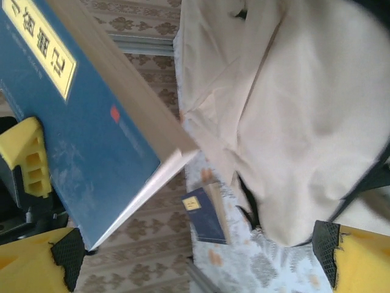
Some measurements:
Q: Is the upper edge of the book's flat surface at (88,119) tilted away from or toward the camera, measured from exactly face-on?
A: toward
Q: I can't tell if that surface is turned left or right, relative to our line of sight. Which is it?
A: left
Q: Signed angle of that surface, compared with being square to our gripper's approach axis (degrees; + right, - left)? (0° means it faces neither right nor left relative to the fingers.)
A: -36
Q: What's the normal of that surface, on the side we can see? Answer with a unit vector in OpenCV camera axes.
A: [-0.59, 0.24, -0.77]
